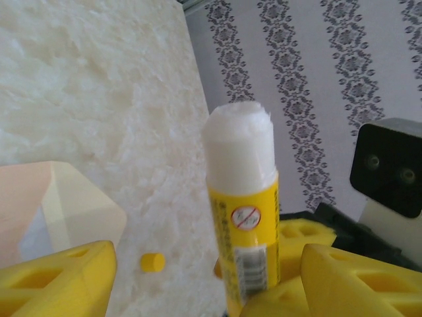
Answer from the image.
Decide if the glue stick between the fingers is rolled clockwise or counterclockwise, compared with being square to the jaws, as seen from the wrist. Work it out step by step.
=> Ends: lower 254,316; upper 235,102
Axis, upper to lower (right, down, forward): x=0.13, y=0.89, z=0.43
Fingers: x=-0.01, y=-0.43, z=0.90
Result: Counterclockwise.
